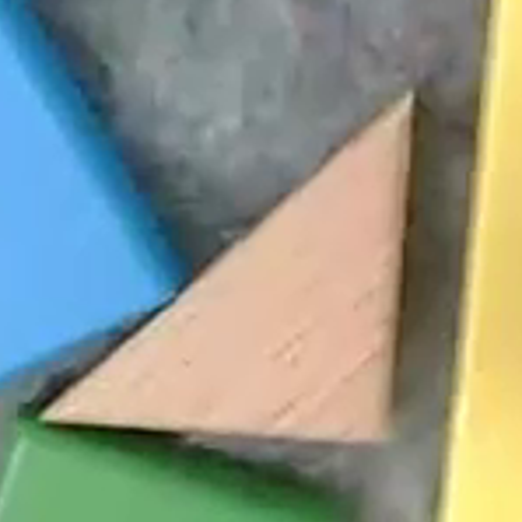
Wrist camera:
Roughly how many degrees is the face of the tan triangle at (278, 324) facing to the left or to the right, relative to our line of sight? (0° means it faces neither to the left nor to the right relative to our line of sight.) Left by 3°.
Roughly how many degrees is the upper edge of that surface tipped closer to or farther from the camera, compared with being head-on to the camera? Closer by 16°.
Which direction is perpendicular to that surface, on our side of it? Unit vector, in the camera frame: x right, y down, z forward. [-0.06, 0.25, -0.97]
